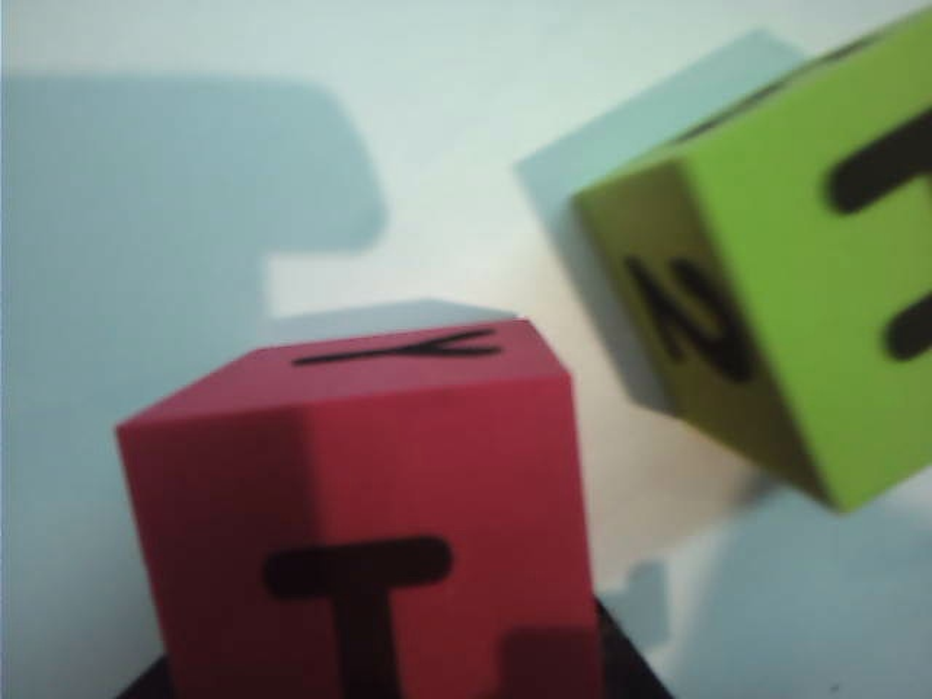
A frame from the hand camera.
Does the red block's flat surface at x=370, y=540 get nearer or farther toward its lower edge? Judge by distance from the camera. farther
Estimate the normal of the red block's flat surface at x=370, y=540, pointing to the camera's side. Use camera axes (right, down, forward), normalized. [0.03, 0.16, -0.99]
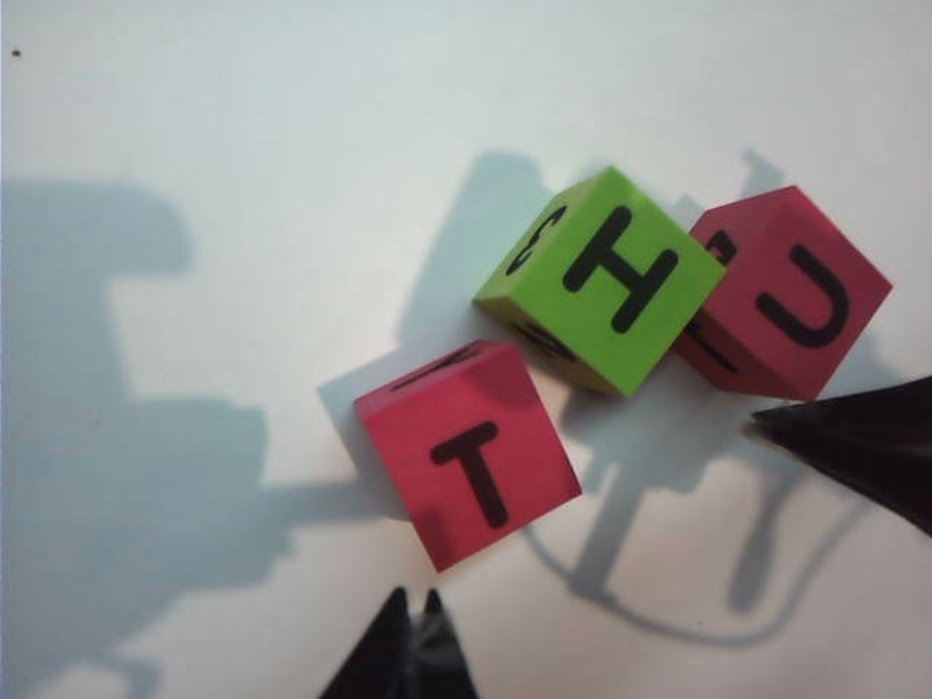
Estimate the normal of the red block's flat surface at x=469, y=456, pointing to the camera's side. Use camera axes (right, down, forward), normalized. [0.19, 0.05, -0.98]
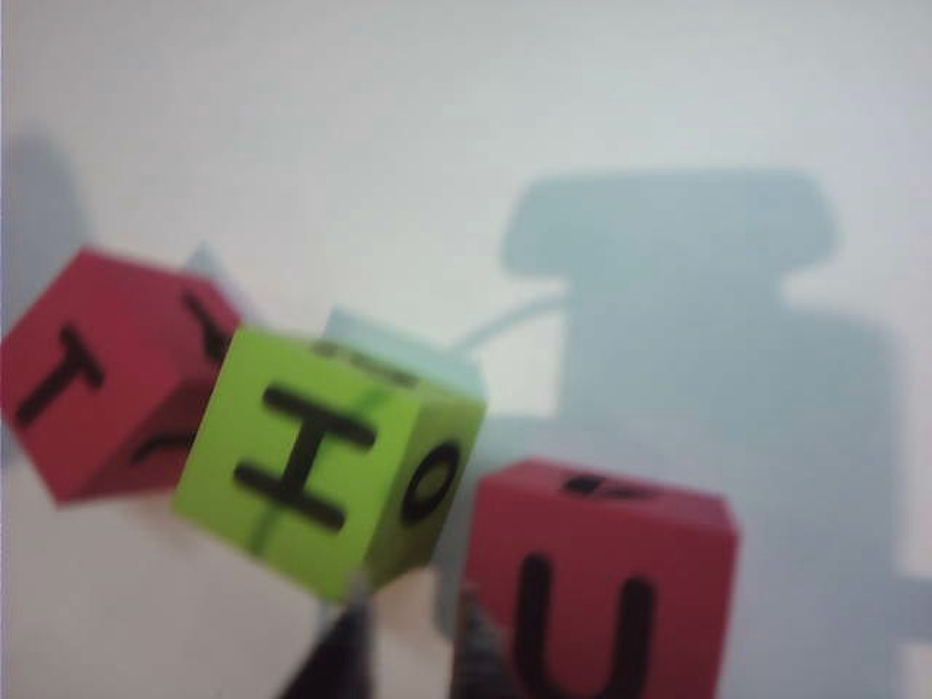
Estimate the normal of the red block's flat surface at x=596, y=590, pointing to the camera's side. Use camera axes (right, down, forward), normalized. [-0.30, -0.09, -0.95]
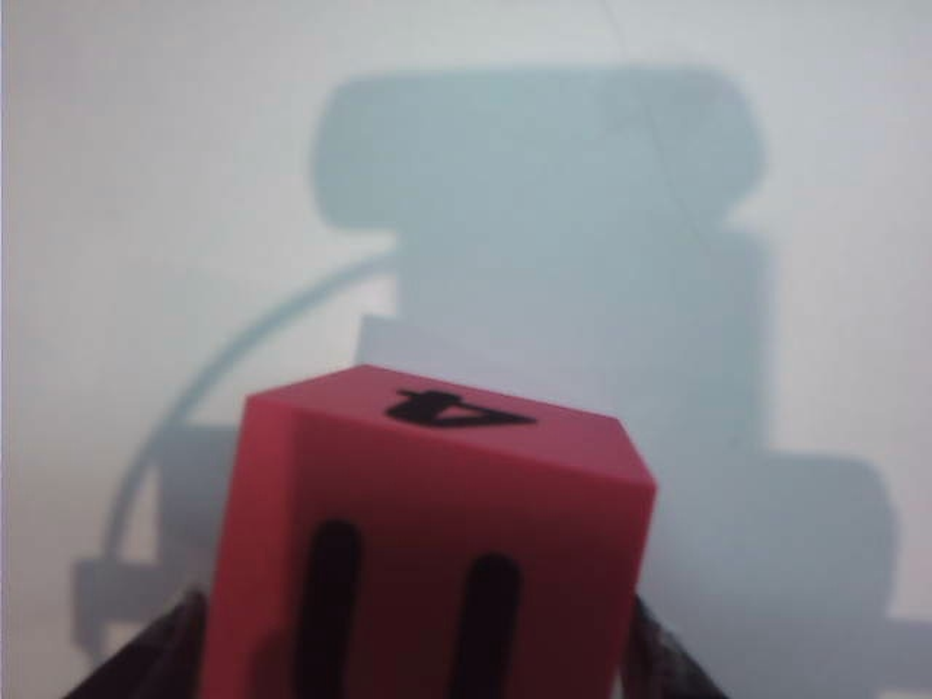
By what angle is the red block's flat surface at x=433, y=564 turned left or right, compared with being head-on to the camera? 10° left
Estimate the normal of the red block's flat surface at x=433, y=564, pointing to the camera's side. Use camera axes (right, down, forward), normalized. [-0.12, 0.03, -0.99]
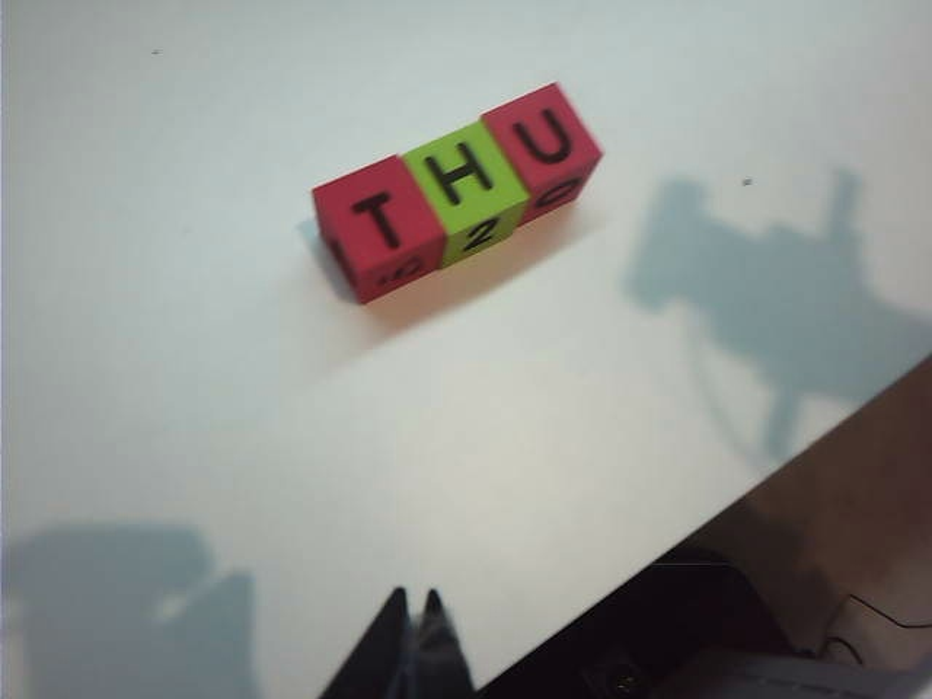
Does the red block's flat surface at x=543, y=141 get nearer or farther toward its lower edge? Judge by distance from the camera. nearer
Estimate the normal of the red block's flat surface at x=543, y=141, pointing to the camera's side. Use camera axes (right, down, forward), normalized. [0.12, -0.27, -0.96]
